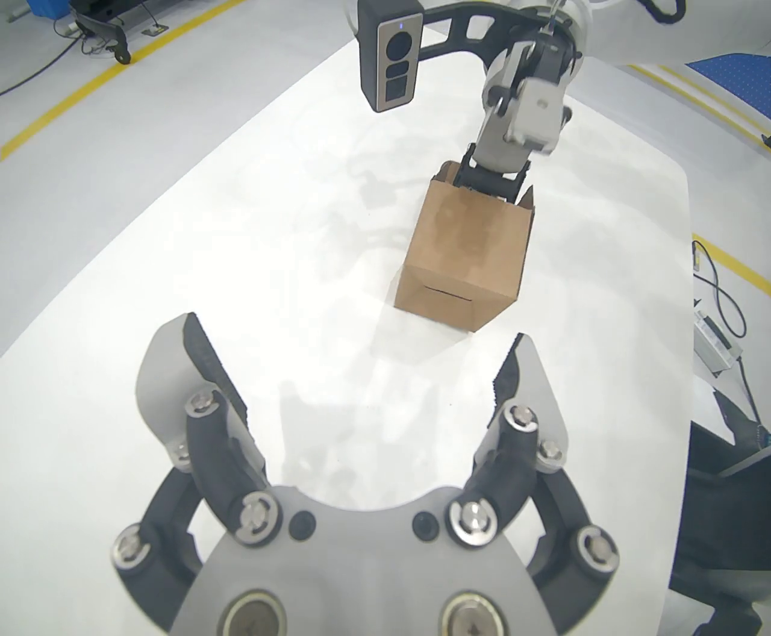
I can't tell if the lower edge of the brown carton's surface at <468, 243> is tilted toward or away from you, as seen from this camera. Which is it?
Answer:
toward
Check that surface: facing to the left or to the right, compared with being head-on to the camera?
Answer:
right
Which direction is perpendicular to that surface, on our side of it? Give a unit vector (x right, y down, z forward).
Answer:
x=0.12, y=-0.33, z=-0.94
